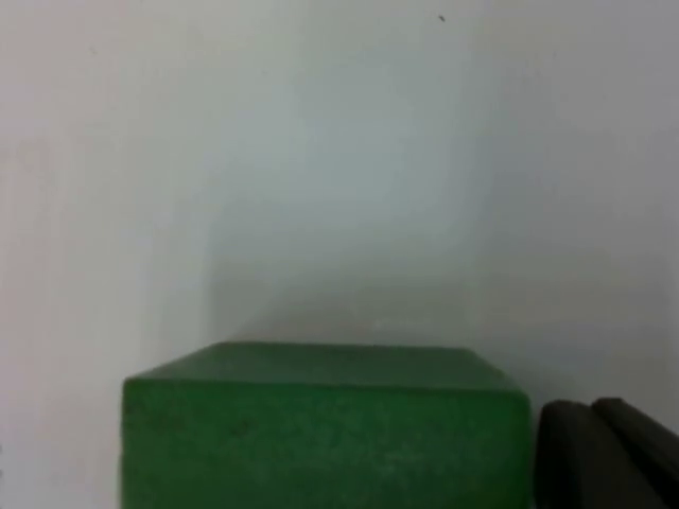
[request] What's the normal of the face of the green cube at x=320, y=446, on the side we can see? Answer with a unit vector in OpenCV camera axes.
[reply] x=-0.07, y=-0.14, z=-0.99
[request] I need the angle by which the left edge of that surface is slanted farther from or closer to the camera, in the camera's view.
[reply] farther by 6 degrees
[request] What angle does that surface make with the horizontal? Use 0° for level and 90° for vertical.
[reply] 3 degrees
